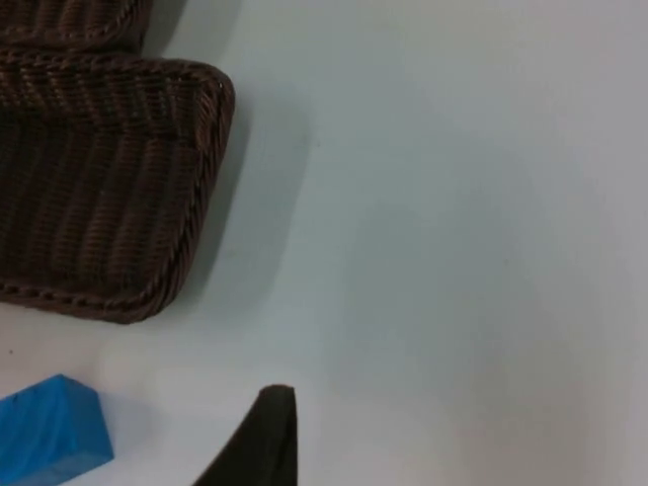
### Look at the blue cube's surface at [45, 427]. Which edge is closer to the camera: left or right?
Right

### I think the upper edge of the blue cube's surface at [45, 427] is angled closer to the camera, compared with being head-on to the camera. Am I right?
Nope

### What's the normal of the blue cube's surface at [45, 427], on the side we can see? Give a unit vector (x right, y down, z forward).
(-0.09, -0.42, -0.90)

